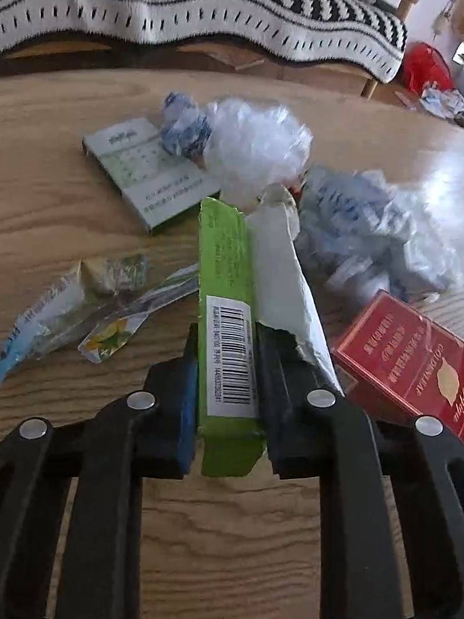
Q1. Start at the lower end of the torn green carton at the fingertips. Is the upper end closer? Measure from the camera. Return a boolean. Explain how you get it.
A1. Ends: upper (224,197); lower (229,476)
Axis, lower to upper (right, down, forward): (-0.02, -0.81, 0.59)
Result: False

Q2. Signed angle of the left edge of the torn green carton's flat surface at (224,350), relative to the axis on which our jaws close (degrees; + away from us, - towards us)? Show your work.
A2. Normal (right, down, forward): (0.27, -0.58, -0.77)
Line between the fingertips: (1.00, 0.00, 0.03)
Result: -14

